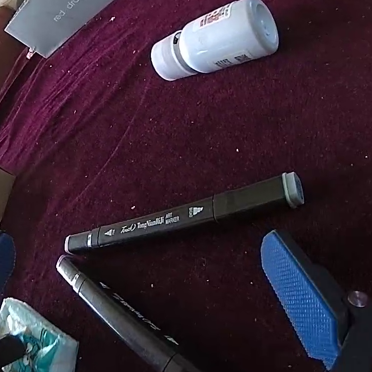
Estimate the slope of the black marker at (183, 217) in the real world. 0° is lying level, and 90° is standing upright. 1 degree
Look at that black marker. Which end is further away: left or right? the left end
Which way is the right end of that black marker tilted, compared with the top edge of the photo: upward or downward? upward
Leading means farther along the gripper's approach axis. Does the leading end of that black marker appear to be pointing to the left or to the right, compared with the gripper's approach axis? to the left
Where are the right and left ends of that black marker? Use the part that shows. (300, 181) and (63, 244)
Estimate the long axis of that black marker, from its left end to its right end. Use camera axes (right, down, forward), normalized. x=0.82, y=-0.27, z=-0.50
